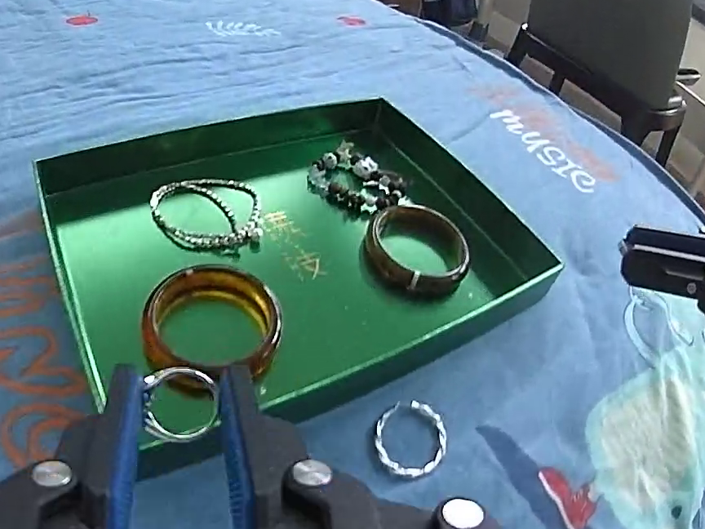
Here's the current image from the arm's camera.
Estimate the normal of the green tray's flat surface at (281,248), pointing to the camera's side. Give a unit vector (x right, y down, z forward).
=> (0.24, -0.67, -0.70)
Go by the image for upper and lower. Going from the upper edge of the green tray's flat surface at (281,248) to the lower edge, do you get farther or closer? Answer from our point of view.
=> closer
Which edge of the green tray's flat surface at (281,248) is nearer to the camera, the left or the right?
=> left
